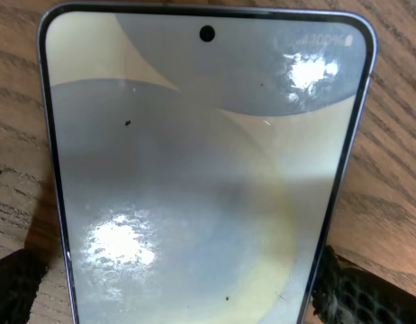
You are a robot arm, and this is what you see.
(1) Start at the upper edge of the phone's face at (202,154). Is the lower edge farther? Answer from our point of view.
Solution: Yep
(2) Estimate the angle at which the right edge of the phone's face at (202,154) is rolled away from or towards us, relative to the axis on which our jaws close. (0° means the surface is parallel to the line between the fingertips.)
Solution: Away from us by 1°
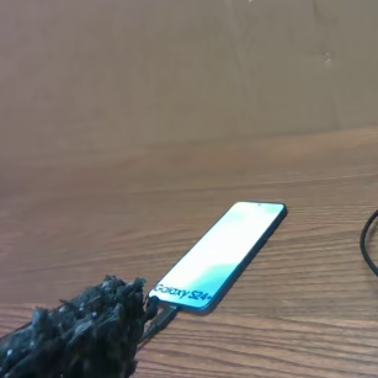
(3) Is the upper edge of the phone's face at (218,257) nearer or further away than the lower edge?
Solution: Further away
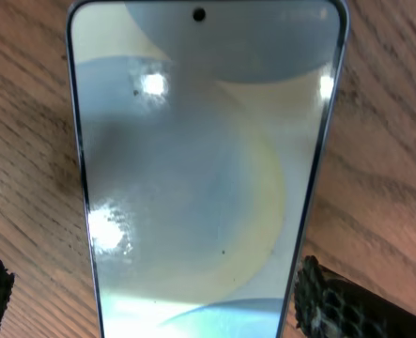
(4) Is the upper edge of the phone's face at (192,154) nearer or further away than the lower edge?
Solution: Nearer
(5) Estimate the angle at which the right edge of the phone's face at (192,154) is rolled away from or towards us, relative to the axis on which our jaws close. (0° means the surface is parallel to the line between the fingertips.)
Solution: Towards us by 8°
